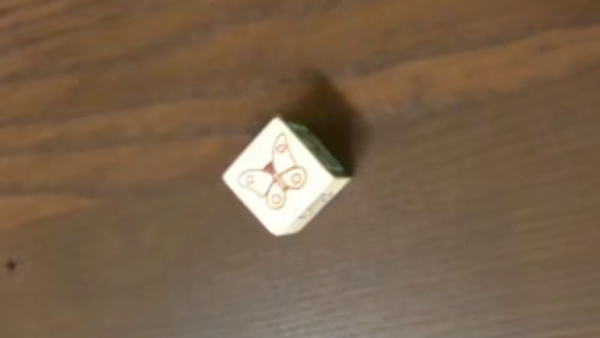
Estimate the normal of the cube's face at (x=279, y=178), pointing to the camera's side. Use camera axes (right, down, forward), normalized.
x=-0.31, y=-0.02, z=-0.95
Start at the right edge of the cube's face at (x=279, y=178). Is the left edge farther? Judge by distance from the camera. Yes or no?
yes
